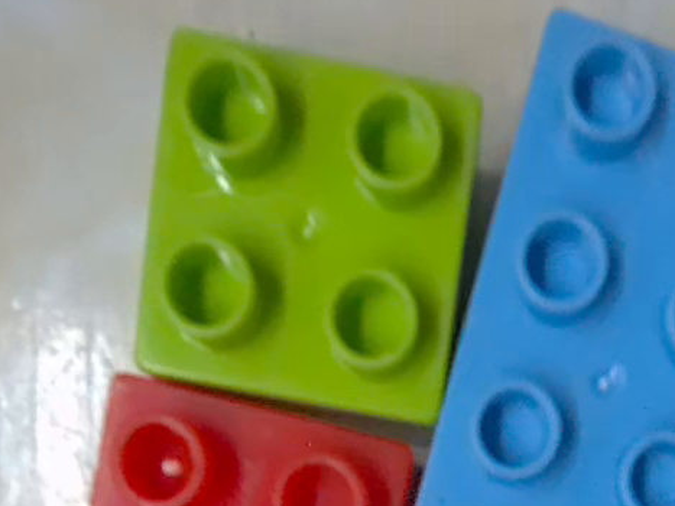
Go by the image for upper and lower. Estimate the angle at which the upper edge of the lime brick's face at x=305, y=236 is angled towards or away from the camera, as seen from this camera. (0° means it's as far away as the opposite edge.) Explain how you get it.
Normal (right, down, forward): x=-0.10, y=-0.31, z=-0.95
Result: Away by 19°.

